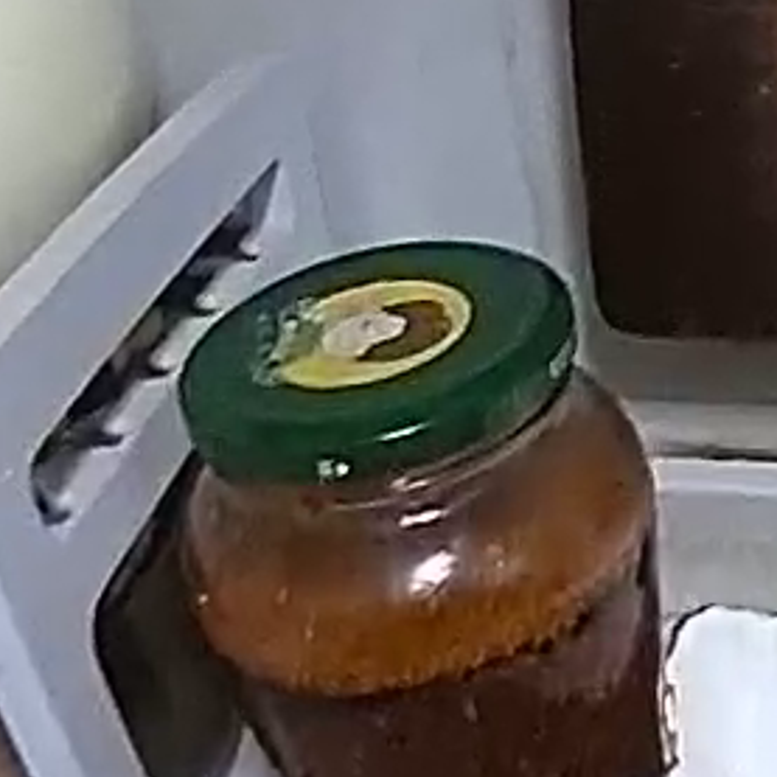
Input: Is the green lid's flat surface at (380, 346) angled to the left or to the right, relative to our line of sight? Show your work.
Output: Normal (right, down, forward): x=-0.21, y=-0.86, z=-0.47
Result: To the left
